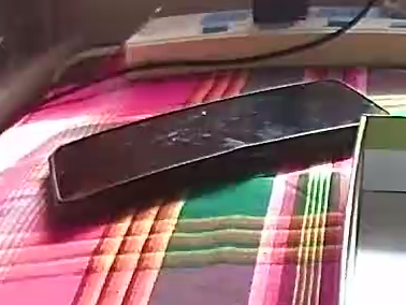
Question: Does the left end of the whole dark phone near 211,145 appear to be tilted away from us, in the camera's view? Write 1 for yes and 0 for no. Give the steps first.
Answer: Ends: left 45,196; right 382,111
Axis, right to left (right, down, forward): [-0.96, 0.20, -0.20]
Result: 0

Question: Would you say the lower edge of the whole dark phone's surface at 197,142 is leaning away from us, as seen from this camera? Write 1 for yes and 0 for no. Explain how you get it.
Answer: Normal (right, down, forward): [-0.12, -0.91, -0.41]
Result: 0

